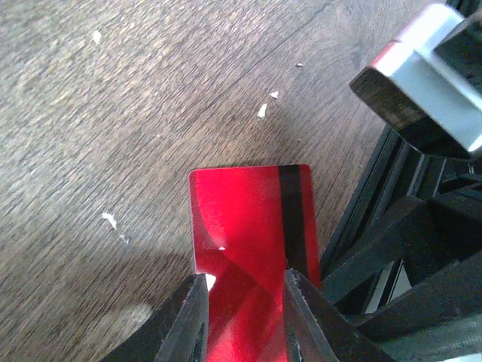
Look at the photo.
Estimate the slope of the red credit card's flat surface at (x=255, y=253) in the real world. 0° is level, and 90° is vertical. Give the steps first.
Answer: Normal (right, down, forward): (0.48, -0.08, -0.87)
Up: (0.60, -0.04, -0.80)
Result: 8°
